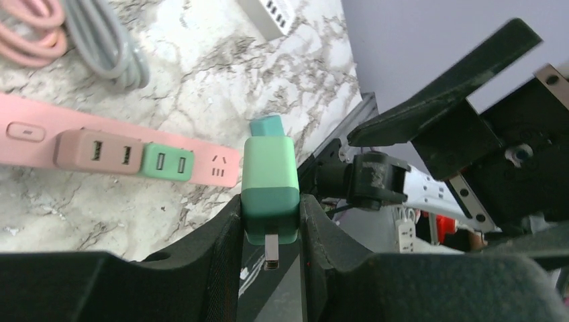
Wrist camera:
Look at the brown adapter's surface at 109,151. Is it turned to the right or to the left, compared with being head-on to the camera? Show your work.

Normal (right, down, forward): [0.78, 0.02, -0.63]
Result: right

